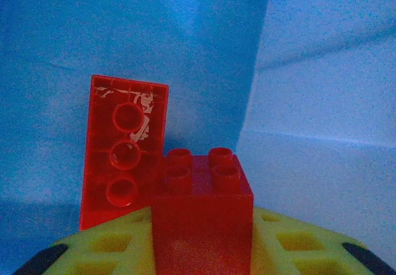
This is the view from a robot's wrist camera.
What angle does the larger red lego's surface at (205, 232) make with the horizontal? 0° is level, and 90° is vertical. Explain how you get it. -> Normal (right, down, forward): x=0.02, y=0.20, z=-0.98
Up: x=0.33, y=0.10, z=-0.94
Result: 19 deg
